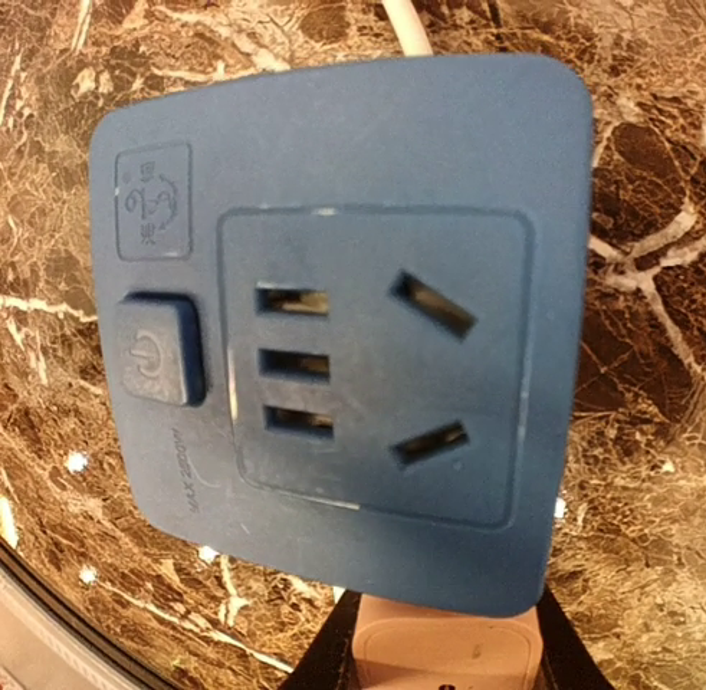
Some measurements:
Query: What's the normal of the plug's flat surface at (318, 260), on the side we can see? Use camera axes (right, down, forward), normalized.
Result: (-0.38, 0.24, -0.89)
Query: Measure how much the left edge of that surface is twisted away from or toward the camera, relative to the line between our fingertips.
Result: 12° away
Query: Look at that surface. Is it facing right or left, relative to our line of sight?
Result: Left
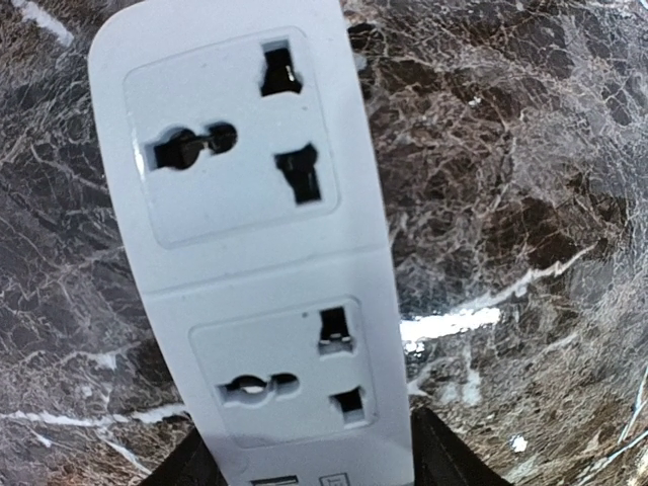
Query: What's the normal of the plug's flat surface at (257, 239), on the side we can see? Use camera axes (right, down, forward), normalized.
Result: (0.08, 0.21, -0.97)
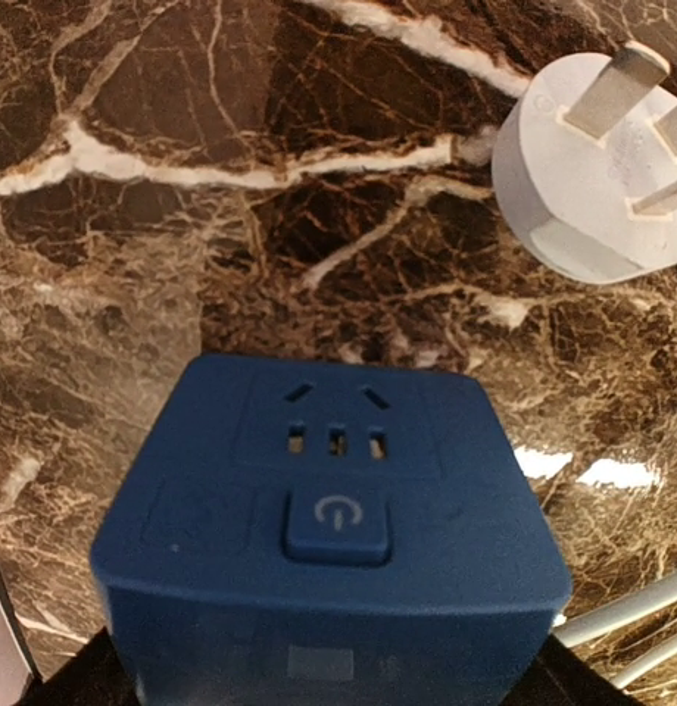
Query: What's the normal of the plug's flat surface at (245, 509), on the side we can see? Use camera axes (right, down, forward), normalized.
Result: (0.09, -0.89, -0.45)
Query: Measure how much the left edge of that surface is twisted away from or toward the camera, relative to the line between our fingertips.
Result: 5° toward
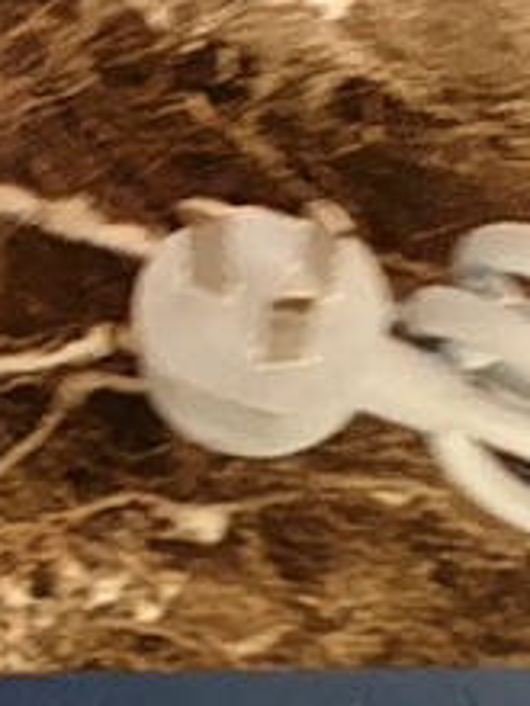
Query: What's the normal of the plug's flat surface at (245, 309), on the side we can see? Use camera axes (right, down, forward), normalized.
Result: (-0.02, -0.43, -0.90)
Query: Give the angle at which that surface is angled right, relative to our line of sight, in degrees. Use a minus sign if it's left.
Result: -2
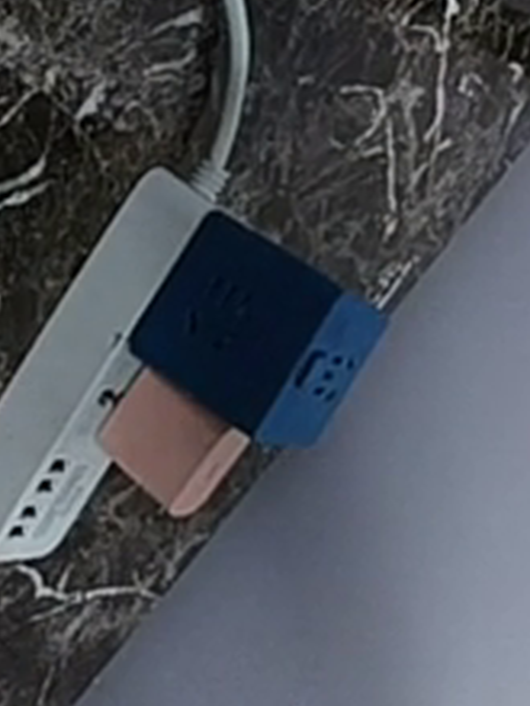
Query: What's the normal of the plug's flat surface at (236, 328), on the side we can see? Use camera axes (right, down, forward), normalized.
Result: (-0.38, -0.10, -0.92)
